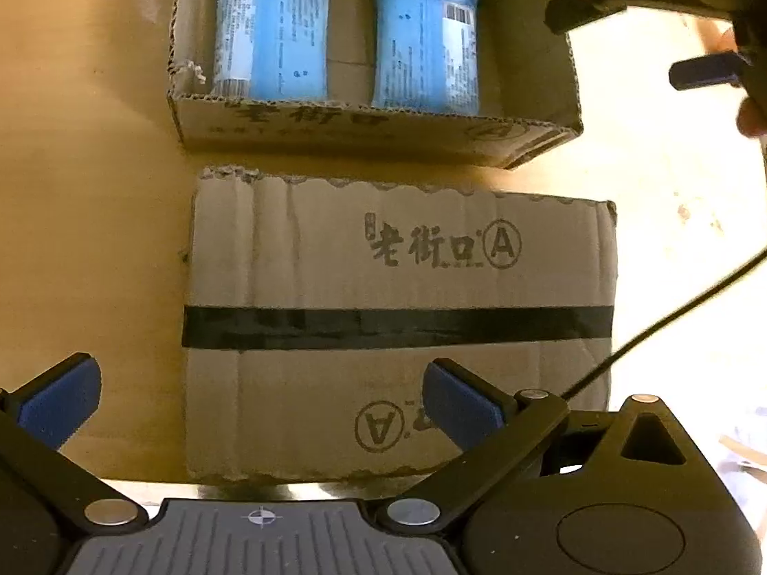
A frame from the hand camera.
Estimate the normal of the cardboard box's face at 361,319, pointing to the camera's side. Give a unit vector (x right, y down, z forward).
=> [0.34, -0.03, -0.94]
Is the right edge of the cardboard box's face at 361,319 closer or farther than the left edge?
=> Farther.
